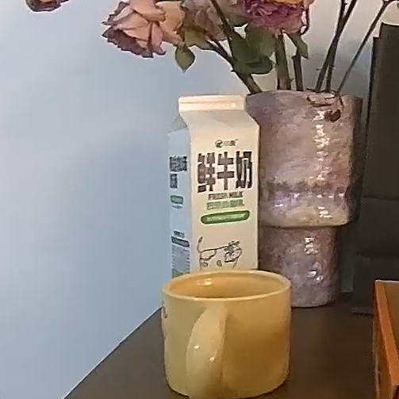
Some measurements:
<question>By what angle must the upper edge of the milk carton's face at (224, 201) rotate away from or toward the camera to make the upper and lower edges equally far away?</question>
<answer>Turn it away from the camera by 4°.</answer>
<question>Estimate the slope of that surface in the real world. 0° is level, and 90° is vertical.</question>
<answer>89°.</answer>
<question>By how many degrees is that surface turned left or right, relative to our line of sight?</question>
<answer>Right by 23°.</answer>
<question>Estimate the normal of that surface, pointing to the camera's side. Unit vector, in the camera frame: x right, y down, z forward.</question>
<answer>(0.35, 0.06, -0.94)</answer>
